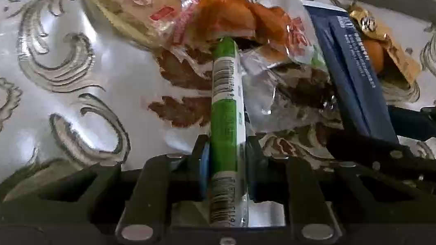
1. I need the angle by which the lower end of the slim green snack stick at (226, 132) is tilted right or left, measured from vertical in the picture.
0 deg
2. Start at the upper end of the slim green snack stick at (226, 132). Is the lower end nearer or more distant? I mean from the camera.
Nearer
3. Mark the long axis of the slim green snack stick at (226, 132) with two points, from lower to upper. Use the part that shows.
(227, 226) and (226, 37)
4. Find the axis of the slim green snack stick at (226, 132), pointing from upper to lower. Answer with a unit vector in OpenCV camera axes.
x=-0.02, y=0.78, z=-0.63
